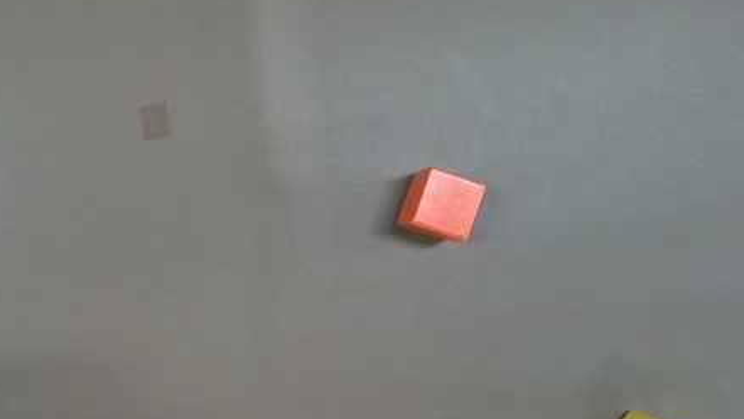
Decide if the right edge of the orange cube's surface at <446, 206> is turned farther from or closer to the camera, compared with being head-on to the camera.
Farther.

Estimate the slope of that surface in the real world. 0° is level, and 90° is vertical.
1 degree.

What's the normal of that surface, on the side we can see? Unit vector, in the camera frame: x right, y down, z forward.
[0.23, -0.04, -0.97]

